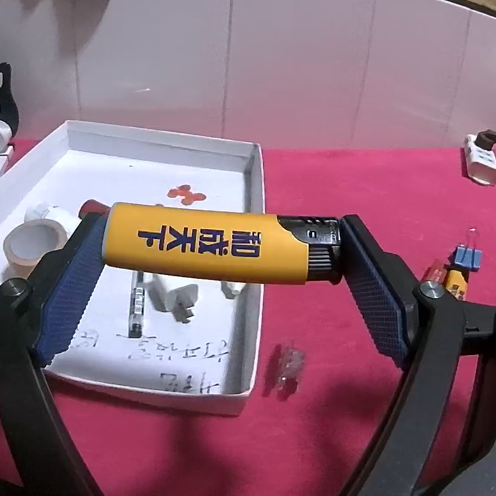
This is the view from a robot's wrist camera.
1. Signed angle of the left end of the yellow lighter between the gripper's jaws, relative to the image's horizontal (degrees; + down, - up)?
-6
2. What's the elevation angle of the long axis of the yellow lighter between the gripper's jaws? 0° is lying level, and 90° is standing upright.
1°
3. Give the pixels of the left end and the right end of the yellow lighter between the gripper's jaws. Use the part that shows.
(104, 229) and (341, 255)
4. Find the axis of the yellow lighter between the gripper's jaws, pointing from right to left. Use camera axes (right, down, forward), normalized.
(-0.99, -0.10, -0.04)
